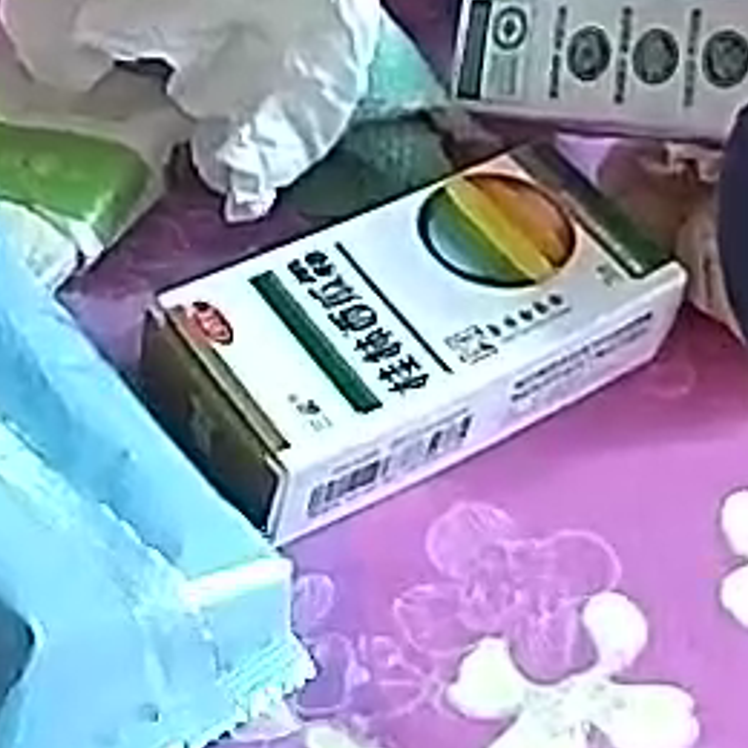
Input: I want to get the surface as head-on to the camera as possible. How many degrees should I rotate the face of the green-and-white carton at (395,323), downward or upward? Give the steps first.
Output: Normal (right, down, forward): (0.17, -0.62, -0.77)
Result: Turn it 41 degrees down.
